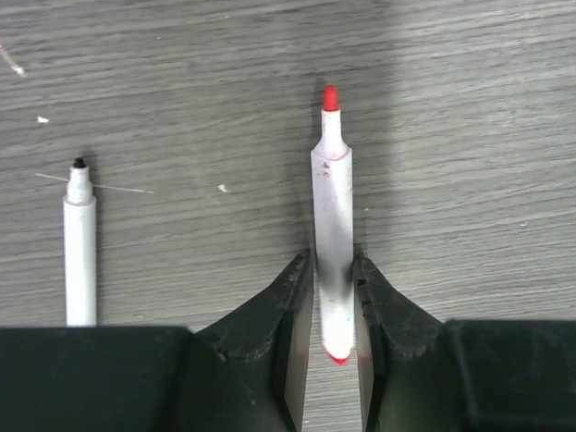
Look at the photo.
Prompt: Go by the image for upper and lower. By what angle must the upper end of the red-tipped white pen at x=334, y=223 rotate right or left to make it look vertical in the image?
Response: turn it 1 degree right

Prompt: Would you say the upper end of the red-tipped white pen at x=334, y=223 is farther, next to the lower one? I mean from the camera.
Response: no

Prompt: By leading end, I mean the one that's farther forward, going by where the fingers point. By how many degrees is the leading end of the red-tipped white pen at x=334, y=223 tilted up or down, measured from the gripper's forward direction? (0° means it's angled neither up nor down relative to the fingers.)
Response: 70 degrees up

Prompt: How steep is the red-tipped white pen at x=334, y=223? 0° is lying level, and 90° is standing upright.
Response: 2 degrees

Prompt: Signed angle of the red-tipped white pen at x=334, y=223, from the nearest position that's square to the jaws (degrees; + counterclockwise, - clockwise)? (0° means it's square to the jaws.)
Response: 1

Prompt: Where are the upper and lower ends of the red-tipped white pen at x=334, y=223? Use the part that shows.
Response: x=330, y=85 and x=337, y=364

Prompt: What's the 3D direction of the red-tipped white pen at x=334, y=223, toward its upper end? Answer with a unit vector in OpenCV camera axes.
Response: (-0.08, -0.86, -0.50)

